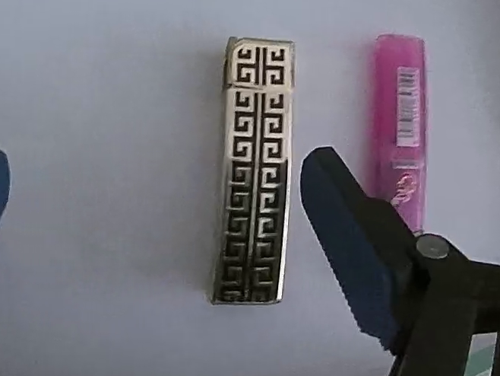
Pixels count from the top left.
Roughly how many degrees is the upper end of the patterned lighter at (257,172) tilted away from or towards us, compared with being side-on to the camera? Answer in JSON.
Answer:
{"direction": "away", "degrees": 4}
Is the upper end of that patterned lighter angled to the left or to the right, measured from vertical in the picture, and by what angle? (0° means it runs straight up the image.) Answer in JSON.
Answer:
{"direction": "right", "degrees": 4}
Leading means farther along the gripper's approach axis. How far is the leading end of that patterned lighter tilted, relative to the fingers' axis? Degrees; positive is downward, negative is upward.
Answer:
-54
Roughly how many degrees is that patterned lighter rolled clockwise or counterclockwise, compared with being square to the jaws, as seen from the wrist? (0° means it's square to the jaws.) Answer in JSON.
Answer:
{"direction": "CW", "degrees": 7}
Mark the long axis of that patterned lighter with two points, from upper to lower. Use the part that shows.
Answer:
(263,37) and (244,304)
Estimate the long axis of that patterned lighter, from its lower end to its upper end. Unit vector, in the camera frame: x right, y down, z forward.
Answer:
(0.06, -1.00, 0.03)
